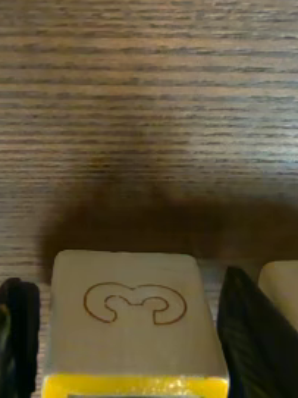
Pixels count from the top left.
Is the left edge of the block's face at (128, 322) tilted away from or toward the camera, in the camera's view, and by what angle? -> Toward by 4 degrees
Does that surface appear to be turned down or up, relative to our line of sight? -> Up
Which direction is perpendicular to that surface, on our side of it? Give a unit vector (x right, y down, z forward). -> x=0.07, y=-0.80, z=-0.59
